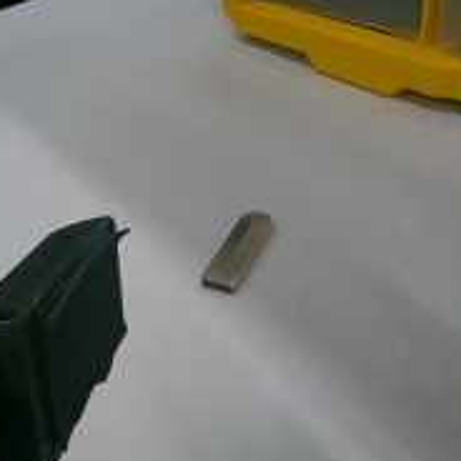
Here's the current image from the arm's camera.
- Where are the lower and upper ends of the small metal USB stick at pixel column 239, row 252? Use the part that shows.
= column 214, row 292 and column 264, row 212
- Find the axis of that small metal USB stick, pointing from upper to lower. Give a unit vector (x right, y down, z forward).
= [-0.43, 0.64, -0.64]
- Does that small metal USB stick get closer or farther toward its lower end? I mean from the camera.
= closer
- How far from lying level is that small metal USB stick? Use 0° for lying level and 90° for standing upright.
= 1 degree
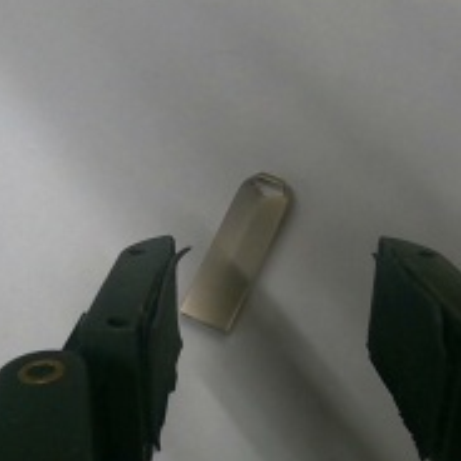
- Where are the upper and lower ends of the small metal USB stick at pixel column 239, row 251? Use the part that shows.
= column 277, row 176 and column 202, row 324
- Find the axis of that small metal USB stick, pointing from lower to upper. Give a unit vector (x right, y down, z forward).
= [0.44, -0.86, 0.27]
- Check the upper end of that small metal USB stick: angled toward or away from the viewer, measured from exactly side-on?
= away
